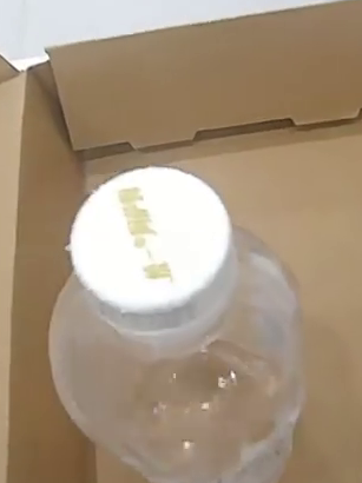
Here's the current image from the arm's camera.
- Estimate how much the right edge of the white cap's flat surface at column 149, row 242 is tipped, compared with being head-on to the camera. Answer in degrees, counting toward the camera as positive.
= 7
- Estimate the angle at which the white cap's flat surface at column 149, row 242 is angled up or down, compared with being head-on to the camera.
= up by 25 degrees
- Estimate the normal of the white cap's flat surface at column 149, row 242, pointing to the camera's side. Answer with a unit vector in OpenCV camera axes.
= x=-0.07, y=-0.43, z=-0.90
